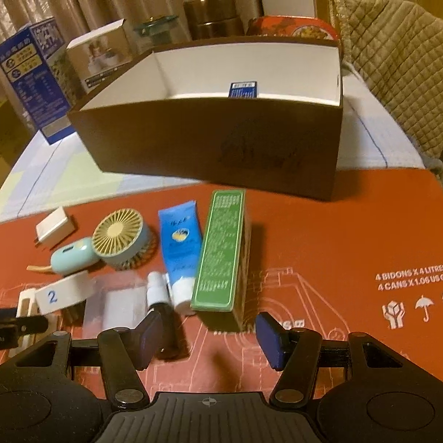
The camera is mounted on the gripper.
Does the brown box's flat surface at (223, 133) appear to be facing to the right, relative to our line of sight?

no

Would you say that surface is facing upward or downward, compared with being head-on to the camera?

down

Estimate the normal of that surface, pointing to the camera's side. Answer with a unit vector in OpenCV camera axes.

x=-0.33, y=0.79, z=-0.52

